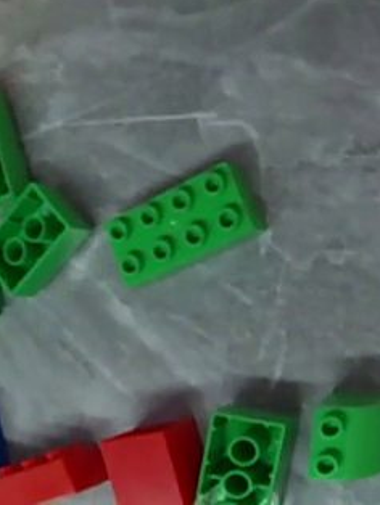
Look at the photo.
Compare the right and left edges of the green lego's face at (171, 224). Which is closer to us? Right
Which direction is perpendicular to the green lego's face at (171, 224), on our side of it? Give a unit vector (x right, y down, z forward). [-0.39, 0.01, -0.92]
